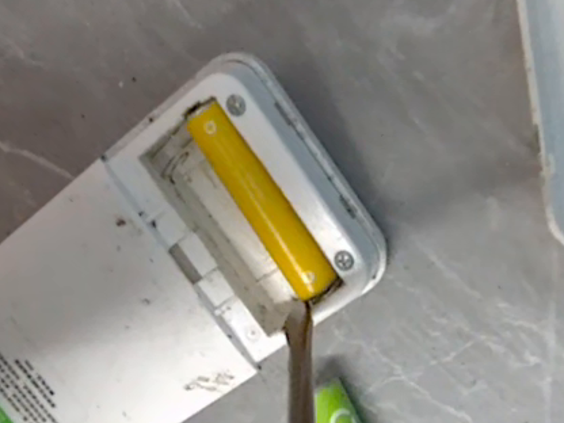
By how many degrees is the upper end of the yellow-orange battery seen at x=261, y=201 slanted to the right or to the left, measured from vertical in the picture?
Left by 34°.
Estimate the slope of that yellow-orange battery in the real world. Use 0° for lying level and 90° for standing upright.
13°.
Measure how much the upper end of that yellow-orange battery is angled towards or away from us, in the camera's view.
Towards by 2°.
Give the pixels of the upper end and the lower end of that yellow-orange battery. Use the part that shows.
x=197, y=108 and x=323, y=293
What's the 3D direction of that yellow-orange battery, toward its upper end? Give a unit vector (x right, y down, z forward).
x=-0.58, y=-0.81, z=-0.06
